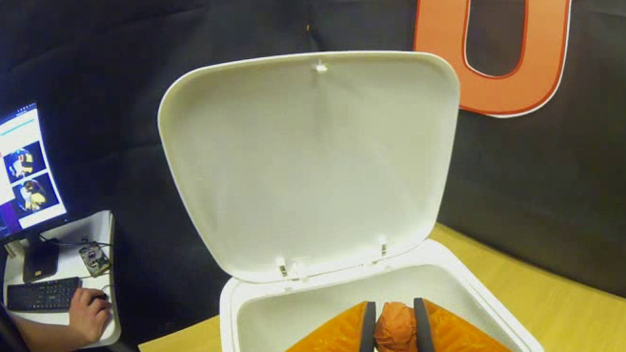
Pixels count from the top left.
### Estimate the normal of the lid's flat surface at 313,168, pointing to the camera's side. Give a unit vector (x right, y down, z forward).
[0.20, 0.48, -0.85]

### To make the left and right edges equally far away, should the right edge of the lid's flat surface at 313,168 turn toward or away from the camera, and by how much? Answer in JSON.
{"turn": "toward", "degrees": 13}

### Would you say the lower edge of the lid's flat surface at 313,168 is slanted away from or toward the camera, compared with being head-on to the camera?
Away.

